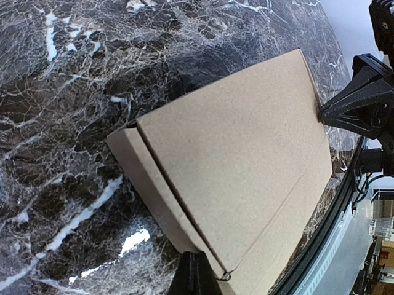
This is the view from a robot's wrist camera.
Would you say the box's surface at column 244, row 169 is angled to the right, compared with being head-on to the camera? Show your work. Normal (right, down, forward): (0.58, -0.09, -0.81)
Result: yes
